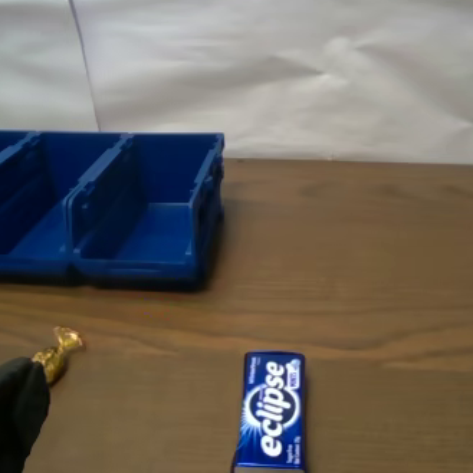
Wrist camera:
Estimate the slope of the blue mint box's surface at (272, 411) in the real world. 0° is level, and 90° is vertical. 1 deg
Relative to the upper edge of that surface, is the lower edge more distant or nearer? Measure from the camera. nearer
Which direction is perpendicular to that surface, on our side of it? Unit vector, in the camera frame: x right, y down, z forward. [-0.03, -0.84, -0.54]
